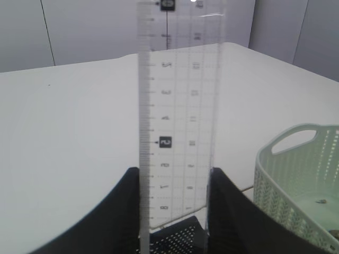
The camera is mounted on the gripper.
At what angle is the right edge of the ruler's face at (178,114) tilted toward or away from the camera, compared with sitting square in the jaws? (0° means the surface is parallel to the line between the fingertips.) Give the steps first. Normal (right, down, forward): [0.01, 0.27, -0.96]
Line between the fingertips: [1.00, 0.01, -0.01]
Result: 1° away from the camera.
